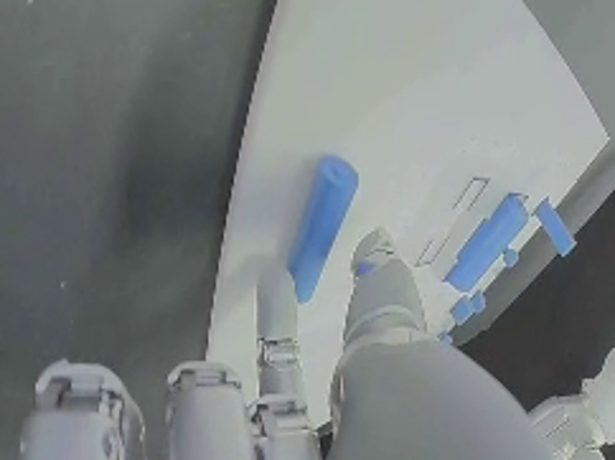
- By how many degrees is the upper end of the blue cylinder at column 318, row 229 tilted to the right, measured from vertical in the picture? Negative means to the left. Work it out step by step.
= Ends: upper column 344, row 160; lower column 295, row 298
Result: 20
